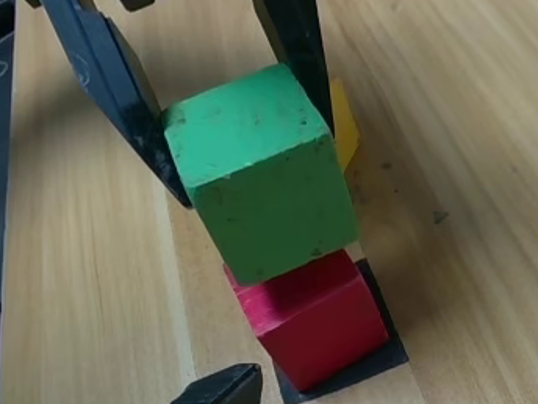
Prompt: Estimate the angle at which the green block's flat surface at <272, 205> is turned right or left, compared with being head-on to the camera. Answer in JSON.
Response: {"direction": "right", "degrees": 13}

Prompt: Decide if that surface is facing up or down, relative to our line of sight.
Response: Down

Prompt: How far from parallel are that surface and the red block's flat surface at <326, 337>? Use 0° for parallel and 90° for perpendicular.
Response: 6°

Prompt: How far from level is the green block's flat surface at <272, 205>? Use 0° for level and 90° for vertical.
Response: 84°

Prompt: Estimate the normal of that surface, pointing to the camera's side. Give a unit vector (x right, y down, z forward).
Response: x=0.19, y=0.52, z=-0.84

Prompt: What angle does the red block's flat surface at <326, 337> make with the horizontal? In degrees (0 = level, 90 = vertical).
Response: 85°

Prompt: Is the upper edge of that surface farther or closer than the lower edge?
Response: Closer

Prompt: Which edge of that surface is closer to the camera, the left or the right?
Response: The left edge

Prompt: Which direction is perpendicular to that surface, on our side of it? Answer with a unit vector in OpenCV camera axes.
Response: x=0.29, y=0.48, z=-0.82

